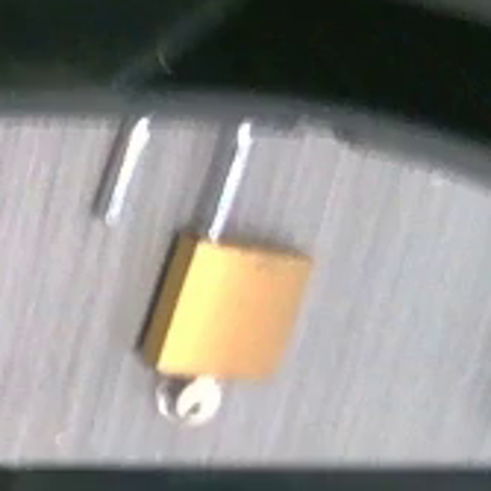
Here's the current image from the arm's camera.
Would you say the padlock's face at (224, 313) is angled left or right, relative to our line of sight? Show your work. Normal (right, down, forward): (0.72, 0.33, -0.61)
Result: right
